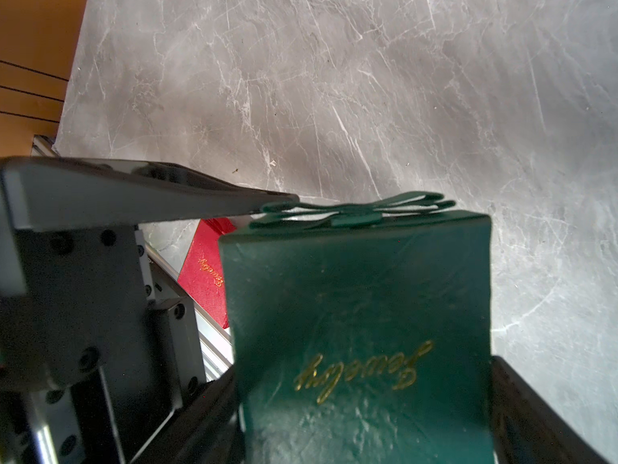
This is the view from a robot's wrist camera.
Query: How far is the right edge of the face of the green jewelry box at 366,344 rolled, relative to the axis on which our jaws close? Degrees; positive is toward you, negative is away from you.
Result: -4
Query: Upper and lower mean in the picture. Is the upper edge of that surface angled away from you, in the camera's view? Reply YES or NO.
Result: NO
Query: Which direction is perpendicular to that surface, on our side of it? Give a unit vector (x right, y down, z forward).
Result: [-0.15, 0.15, -0.98]
